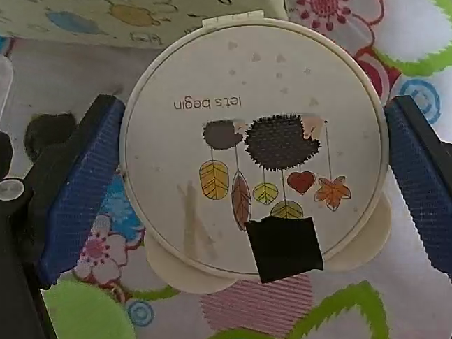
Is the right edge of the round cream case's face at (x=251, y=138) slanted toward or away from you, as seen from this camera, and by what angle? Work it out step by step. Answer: Normal (right, down, forward): (-0.07, 0.10, -0.99)
Result: Toward by 1 deg.
